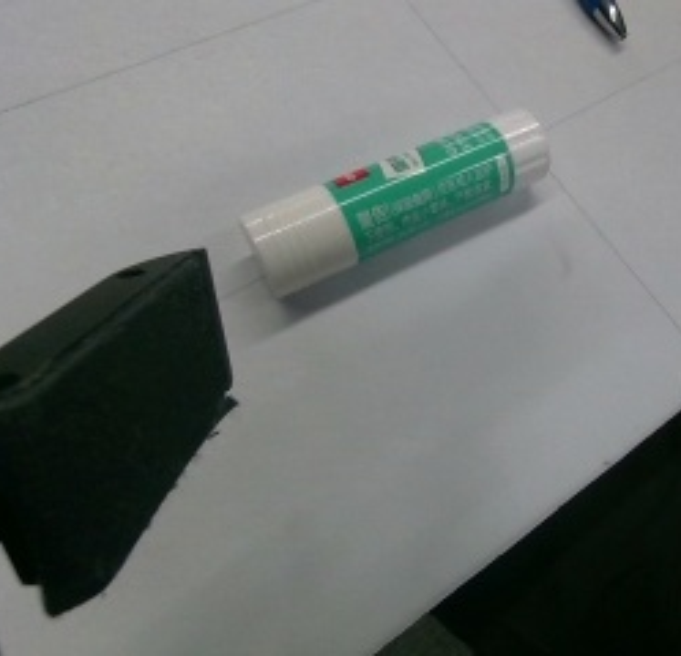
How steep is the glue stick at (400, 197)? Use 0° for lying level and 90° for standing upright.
2°
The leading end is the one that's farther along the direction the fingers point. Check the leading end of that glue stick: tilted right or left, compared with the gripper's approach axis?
Right
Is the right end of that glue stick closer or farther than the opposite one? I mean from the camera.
Farther
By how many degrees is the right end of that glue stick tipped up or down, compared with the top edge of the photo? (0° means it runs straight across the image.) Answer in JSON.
{"direction": "up", "degrees": 24}
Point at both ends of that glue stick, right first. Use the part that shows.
(543, 134) and (256, 261)
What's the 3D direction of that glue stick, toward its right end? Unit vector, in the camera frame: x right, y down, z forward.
[0.89, -0.45, 0.10]
